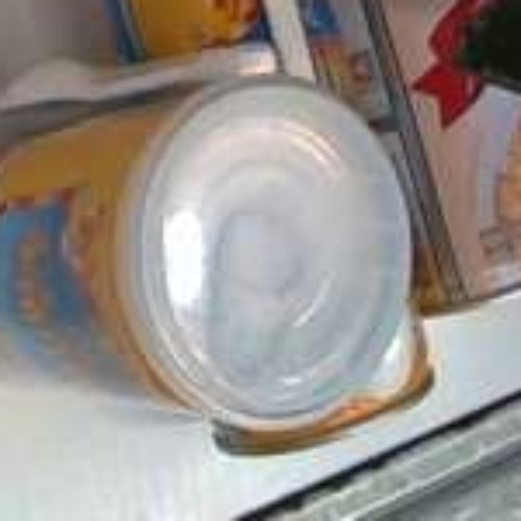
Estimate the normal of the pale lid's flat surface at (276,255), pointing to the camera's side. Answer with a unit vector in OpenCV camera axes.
x=0.47, y=0.01, z=-0.88
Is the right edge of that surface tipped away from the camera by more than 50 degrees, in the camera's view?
no
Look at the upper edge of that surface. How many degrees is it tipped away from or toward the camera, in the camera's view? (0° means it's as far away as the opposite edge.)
1 degree toward
